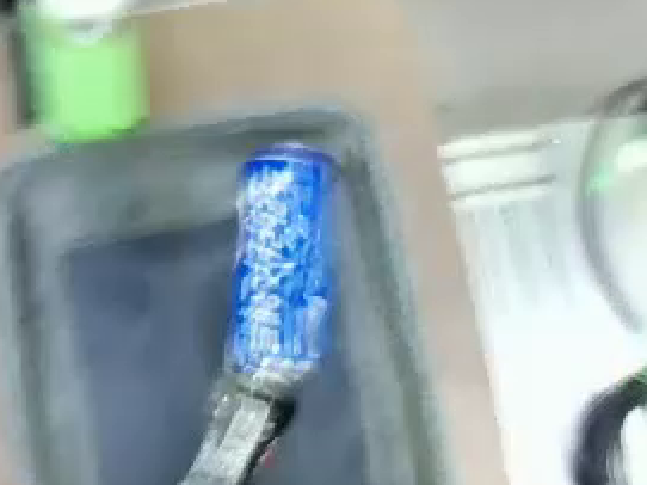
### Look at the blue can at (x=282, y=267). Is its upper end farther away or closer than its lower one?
farther away

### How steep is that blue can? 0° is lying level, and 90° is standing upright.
1 degree

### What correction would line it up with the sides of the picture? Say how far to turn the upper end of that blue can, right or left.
turn it left by 5 degrees

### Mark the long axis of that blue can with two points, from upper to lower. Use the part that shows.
(x=291, y=144) and (x=271, y=390)

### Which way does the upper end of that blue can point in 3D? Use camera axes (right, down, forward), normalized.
x=0.07, y=-0.96, z=0.28

